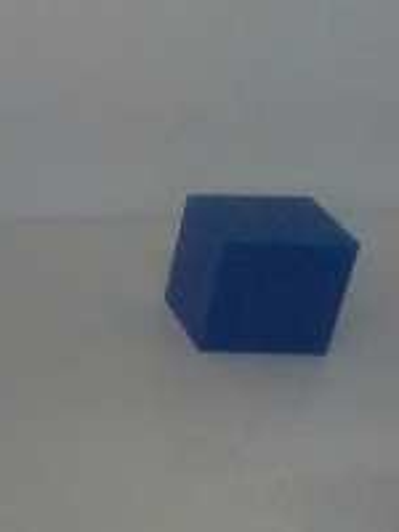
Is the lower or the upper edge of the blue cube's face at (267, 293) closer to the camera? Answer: The upper edge.
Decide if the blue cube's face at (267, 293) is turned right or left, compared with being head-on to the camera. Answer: Right.
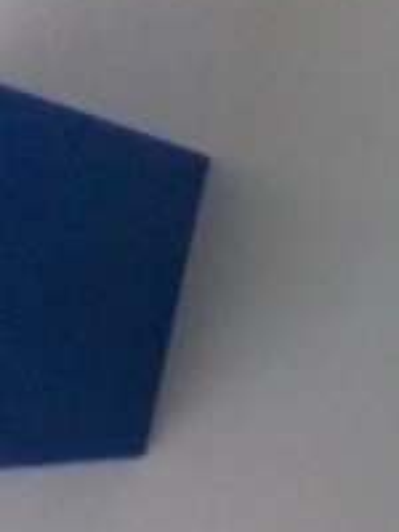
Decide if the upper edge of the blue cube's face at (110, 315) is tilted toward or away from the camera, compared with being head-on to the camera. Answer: Toward.
